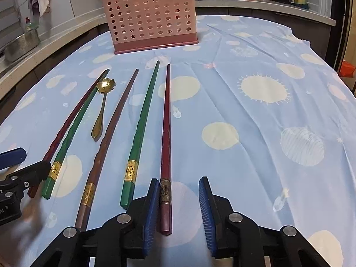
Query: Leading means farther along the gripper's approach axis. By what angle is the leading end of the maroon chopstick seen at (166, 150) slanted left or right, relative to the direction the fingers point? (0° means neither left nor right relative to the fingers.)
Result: 3 deg left.
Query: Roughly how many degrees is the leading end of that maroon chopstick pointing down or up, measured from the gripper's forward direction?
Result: 32 deg up.
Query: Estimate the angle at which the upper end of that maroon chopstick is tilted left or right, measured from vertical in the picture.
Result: 1 deg right.
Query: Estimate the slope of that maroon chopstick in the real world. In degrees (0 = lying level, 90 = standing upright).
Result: 1 deg.
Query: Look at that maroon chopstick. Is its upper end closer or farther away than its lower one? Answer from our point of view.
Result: Farther away.
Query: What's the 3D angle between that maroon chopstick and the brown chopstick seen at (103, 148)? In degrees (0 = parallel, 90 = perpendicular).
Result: 3 deg.
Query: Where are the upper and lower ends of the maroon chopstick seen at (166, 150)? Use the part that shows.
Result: (168, 64) and (165, 236)
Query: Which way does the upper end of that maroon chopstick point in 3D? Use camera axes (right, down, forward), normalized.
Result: x=-0.03, y=-0.70, z=0.71
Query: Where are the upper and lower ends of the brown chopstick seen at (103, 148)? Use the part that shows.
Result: (138, 69) and (79, 230)
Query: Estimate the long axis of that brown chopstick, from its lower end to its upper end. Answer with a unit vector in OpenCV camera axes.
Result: x=0.03, y=-0.71, z=0.71
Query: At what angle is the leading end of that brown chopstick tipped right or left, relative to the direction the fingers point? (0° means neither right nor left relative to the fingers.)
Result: 1 deg right.
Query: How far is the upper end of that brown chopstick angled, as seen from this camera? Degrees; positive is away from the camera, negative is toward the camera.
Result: 46
